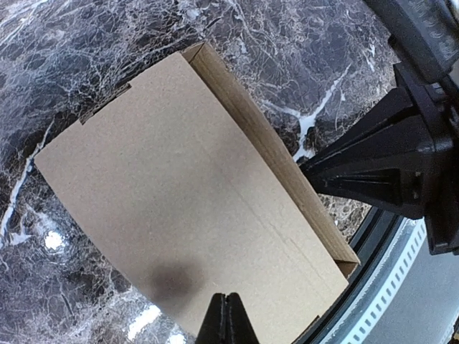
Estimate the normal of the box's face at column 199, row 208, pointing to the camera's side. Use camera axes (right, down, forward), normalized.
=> (0.31, -0.05, -0.95)
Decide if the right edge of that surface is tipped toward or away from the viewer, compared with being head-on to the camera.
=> Away from the viewer
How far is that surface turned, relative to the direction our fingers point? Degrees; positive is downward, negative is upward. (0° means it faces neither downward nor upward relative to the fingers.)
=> -27
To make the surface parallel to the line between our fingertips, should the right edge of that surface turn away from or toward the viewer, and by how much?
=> Turn it 17 deg toward the viewer
